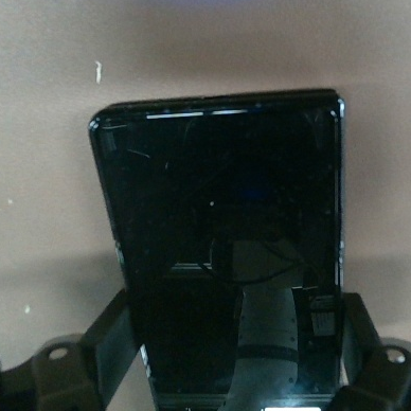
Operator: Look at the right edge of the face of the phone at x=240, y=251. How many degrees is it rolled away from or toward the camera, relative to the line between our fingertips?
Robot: Toward by 1°
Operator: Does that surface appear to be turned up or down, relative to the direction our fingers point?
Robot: Down
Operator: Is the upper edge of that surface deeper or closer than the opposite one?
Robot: Closer
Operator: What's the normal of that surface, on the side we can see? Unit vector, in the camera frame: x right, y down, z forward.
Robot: x=-0.15, y=0.43, z=-0.89
